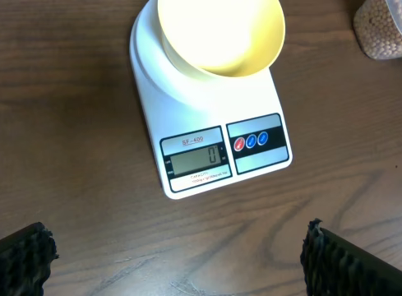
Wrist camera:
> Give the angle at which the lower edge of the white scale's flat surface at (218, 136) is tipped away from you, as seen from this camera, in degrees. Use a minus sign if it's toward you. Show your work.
Normal (right, down, forward): [0.32, -0.07, -0.94]
Result: -7
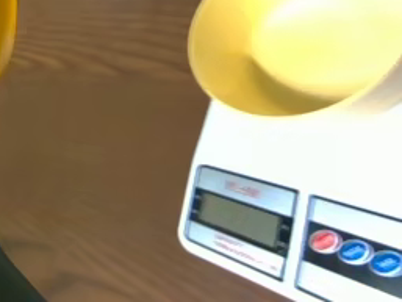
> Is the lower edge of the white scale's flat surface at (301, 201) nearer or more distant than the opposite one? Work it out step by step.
Normal (right, down, forward): [-0.57, -0.18, -0.80]
Result: Nearer.
